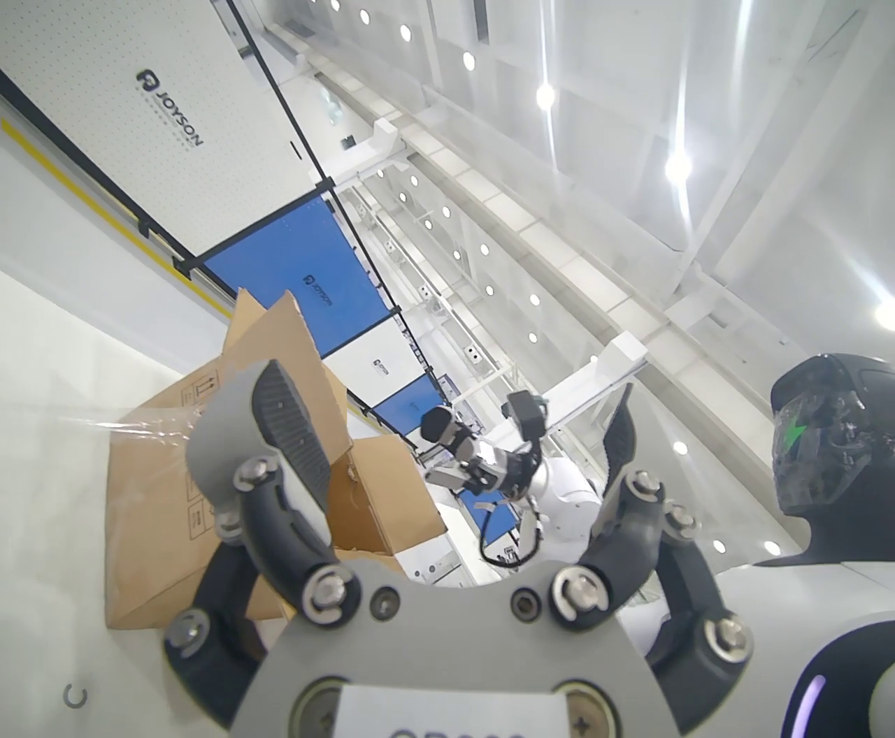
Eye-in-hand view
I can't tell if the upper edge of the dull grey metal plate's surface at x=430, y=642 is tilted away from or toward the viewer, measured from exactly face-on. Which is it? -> Away
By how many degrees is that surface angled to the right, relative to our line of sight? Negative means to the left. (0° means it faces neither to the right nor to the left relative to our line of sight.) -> -5
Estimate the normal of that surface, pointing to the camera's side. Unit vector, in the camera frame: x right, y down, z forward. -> [-0.05, -0.81, -0.59]
